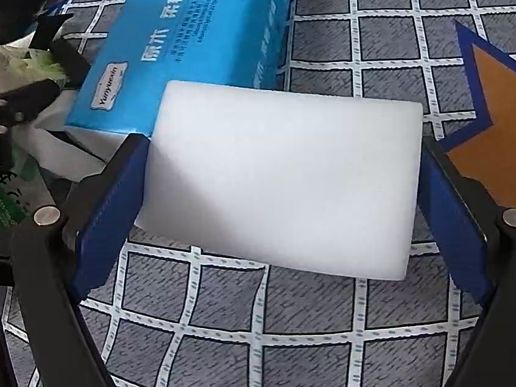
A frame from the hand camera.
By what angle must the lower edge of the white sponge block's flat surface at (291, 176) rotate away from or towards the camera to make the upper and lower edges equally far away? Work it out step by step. Normal (right, down, forward): [-0.23, -0.03, -0.97]
Result: Turn it 4 deg away from the camera.
